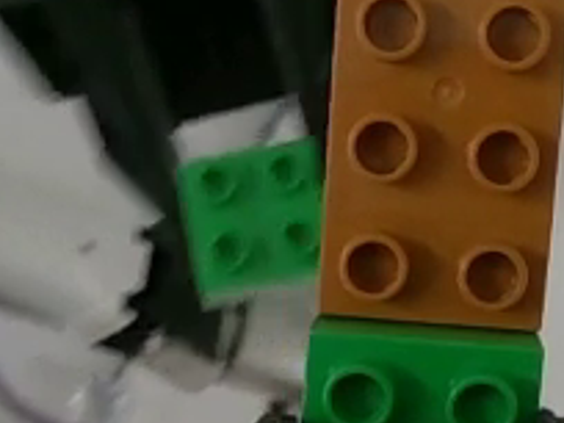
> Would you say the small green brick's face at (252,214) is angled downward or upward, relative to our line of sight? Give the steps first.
Normal (right, down, forward): x=-0.10, y=-0.39, z=-0.92
Result: Up
